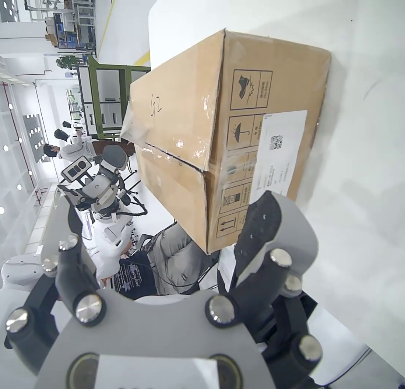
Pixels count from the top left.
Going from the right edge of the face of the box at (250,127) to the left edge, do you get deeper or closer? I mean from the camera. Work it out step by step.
Normal (right, down, forward): (0.53, 0.43, -0.73)
Result: closer

